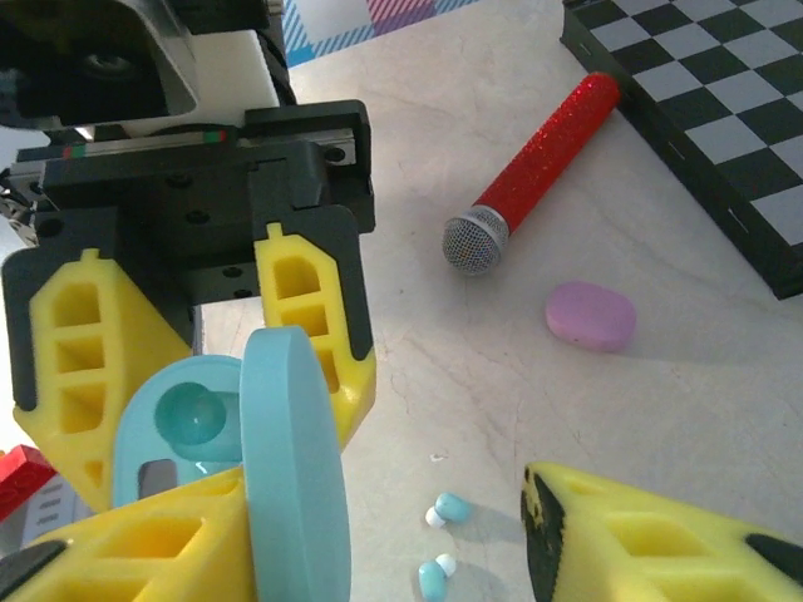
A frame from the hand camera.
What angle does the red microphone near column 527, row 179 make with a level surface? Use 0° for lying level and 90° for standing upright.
4 degrees
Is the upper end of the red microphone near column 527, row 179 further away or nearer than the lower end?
further away
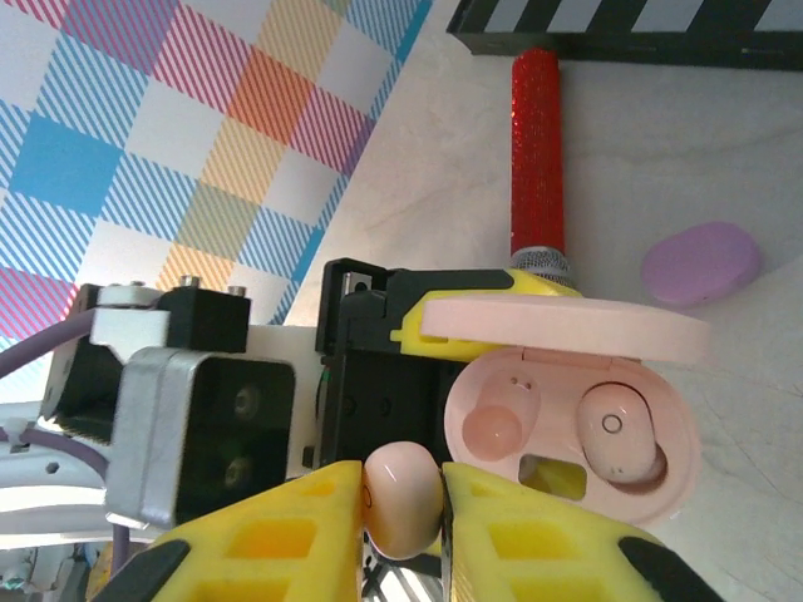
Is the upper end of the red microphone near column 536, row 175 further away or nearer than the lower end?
further away
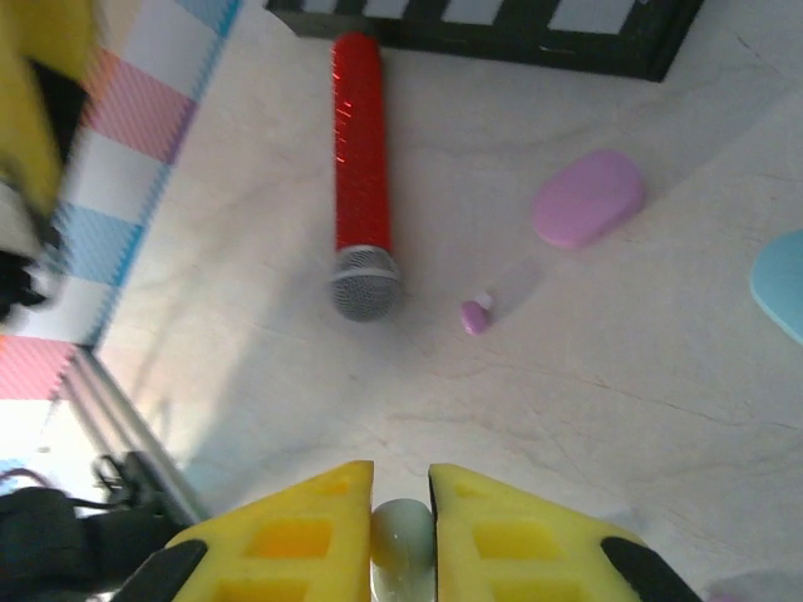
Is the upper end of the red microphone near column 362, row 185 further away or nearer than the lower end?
further away
